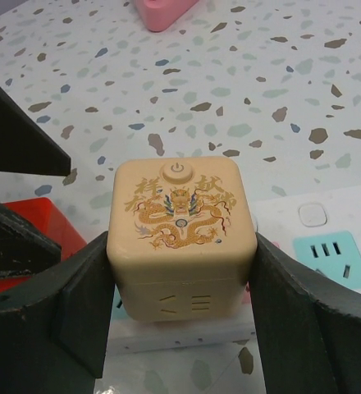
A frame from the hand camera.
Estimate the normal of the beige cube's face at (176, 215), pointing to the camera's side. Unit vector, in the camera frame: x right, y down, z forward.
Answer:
x=-0.03, y=-0.67, z=-0.74
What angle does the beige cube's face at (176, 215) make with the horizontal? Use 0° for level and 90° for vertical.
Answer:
10°
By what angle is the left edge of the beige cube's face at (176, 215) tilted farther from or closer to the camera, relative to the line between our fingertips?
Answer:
farther by 1°
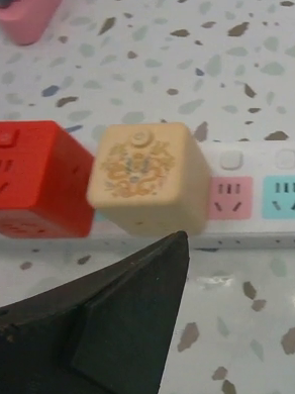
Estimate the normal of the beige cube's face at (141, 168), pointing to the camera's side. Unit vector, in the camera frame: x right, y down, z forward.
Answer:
x=-0.35, y=-0.38, z=-0.86
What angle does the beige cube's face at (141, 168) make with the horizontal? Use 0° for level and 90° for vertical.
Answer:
2°
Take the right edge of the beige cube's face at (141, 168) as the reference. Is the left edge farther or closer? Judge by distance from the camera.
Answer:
farther
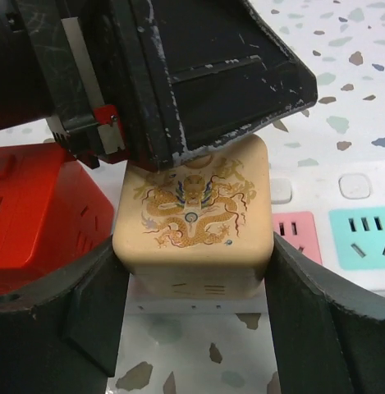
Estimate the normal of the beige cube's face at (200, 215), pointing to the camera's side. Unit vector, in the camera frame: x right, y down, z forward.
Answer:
x=-0.08, y=-0.50, z=-0.86
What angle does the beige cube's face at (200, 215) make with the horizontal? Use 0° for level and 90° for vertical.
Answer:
6°
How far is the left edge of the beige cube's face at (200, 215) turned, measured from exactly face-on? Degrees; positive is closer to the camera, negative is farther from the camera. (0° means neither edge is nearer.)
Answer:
-4
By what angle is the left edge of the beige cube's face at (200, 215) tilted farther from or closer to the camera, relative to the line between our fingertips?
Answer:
farther by 3°
